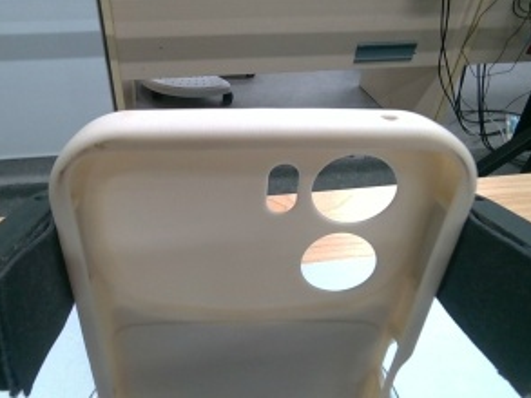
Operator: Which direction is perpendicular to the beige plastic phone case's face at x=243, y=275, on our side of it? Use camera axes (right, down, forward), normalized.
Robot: [0.18, 0.52, -0.83]
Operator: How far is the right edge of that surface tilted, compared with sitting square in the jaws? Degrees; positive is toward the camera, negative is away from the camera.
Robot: -3
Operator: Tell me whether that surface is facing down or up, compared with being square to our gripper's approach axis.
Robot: down
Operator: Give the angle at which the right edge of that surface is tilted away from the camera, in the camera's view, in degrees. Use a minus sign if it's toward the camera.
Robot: 10
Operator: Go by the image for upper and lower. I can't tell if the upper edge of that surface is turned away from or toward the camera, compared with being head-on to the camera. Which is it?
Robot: toward
